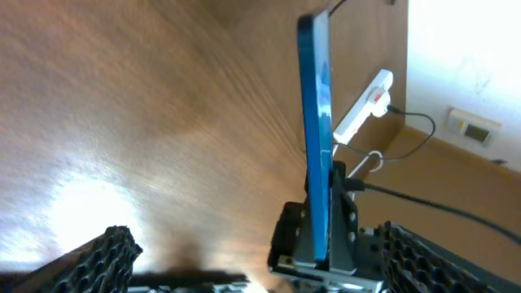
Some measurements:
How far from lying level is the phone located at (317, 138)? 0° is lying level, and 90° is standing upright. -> 13 degrees.
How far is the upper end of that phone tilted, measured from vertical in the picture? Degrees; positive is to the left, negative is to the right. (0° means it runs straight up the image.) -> 2
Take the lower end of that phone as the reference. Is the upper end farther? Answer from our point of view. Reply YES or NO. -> NO
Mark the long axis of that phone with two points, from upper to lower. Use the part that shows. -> (312, 12) and (322, 261)
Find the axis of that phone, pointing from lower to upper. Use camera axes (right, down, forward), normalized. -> (-0.14, -0.86, -0.49)
